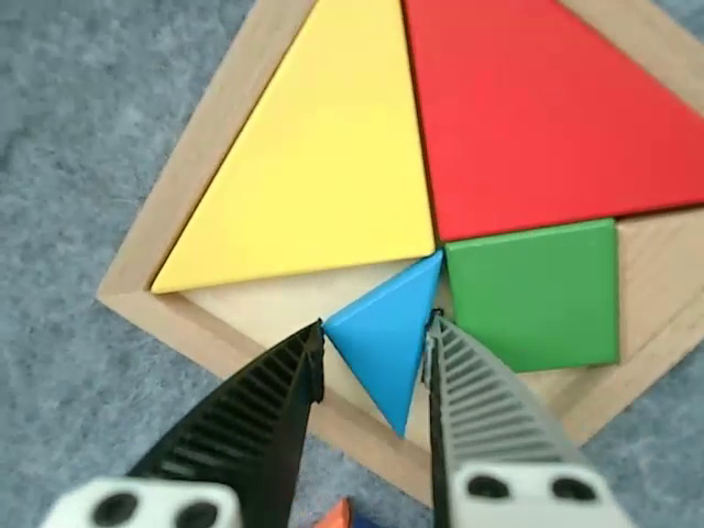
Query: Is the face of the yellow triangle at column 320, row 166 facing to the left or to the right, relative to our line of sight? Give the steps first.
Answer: Normal (right, down, forward): x=-0.10, y=0.29, z=-0.95
Result: left
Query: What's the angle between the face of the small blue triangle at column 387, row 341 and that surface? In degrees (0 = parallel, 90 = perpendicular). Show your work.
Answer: Normal (right, down, forward): x=-0.12, y=0.31, z=-0.94
Other normal: x=-0.10, y=0.29, z=-0.95
Result: 2 deg
